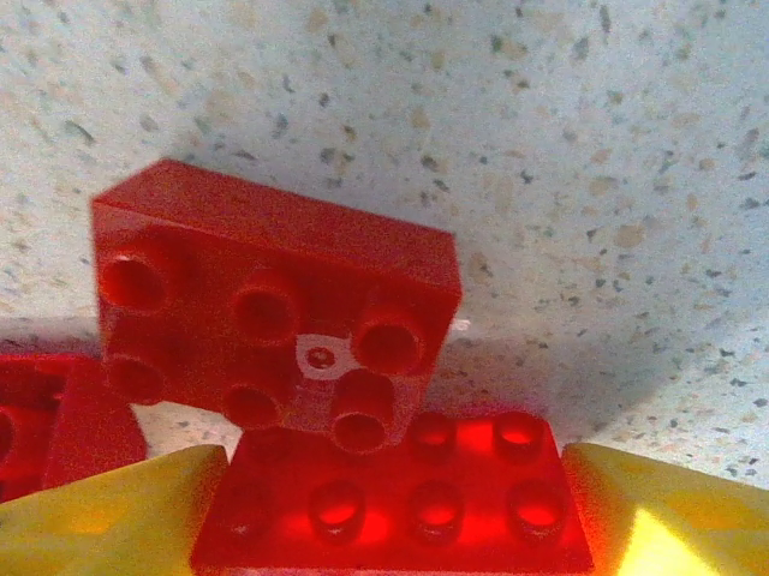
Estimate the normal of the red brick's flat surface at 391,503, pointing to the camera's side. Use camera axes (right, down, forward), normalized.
(0.03, -0.76, -0.65)
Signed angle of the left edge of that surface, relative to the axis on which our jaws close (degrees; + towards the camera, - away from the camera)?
2
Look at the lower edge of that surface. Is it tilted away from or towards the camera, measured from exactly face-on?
towards
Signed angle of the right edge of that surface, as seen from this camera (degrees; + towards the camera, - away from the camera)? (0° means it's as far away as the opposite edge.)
-2
